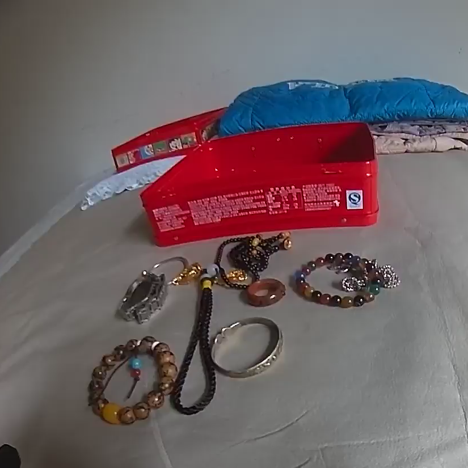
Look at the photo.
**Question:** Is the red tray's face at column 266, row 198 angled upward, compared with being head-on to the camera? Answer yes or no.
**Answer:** No.

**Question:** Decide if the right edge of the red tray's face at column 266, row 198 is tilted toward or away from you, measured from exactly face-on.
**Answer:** Toward.

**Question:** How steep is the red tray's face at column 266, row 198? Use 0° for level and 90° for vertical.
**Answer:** 89°.

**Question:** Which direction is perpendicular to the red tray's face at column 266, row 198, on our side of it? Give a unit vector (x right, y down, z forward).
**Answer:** x=-0.25, y=0.46, z=-0.85

